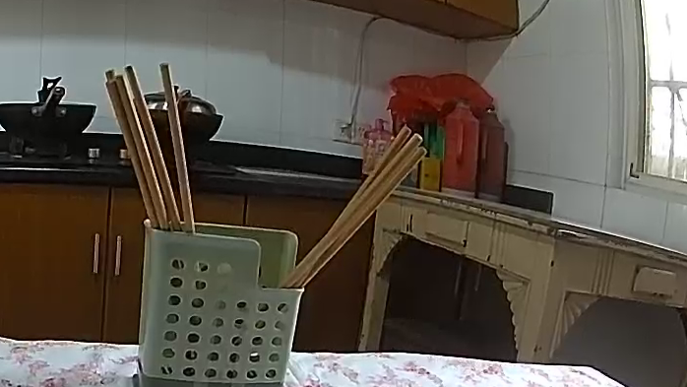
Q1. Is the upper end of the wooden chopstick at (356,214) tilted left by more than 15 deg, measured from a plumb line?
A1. no

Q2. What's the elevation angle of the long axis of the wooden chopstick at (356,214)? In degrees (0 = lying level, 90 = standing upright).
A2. 57 deg

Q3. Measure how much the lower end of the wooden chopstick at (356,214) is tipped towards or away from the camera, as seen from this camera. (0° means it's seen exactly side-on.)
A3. away from the camera by 4 deg

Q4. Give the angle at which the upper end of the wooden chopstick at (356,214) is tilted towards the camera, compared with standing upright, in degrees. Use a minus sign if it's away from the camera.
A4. 1

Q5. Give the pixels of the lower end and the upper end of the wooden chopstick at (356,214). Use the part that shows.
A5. (289,291) and (420,136)

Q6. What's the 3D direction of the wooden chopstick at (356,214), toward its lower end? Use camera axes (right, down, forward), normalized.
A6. [-0.65, 0.76, 0.06]

